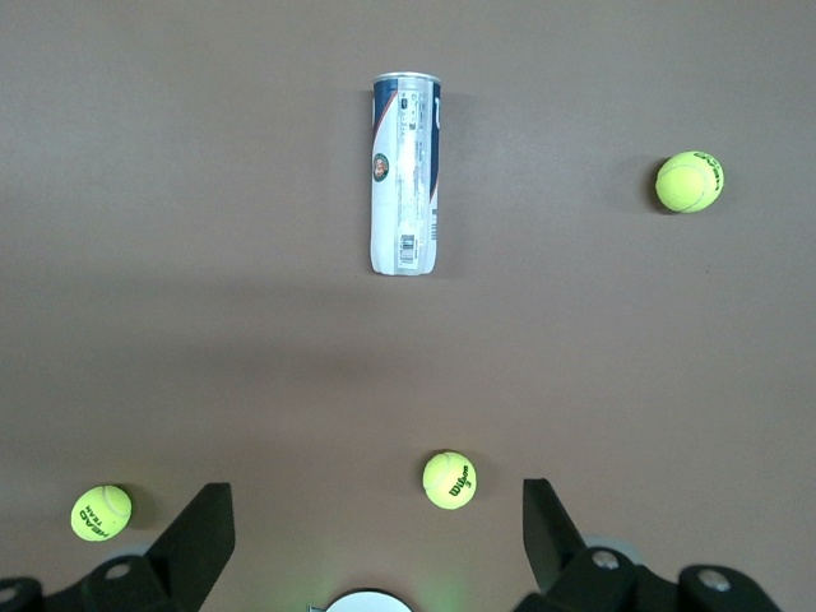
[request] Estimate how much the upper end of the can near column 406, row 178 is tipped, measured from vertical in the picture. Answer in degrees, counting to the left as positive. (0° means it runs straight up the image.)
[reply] -2
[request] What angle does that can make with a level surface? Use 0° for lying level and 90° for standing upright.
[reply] 0°
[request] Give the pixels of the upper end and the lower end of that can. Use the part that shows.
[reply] column 409, row 71 and column 403, row 276
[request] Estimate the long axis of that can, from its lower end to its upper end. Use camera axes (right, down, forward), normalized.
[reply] [0.03, -0.98, -0.21]
